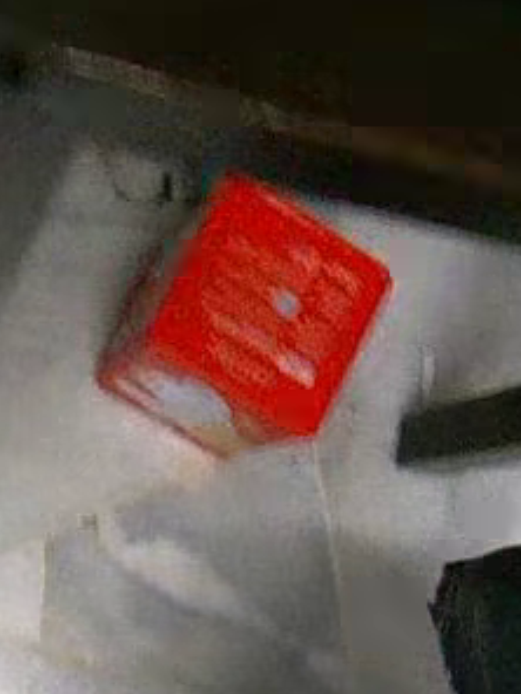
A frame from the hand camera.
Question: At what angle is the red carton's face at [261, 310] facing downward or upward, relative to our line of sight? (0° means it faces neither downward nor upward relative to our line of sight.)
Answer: up by 10°

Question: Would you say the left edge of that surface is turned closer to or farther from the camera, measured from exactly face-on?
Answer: closer

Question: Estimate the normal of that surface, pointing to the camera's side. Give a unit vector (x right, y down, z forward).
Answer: (0.37, -0.12, -0.92)

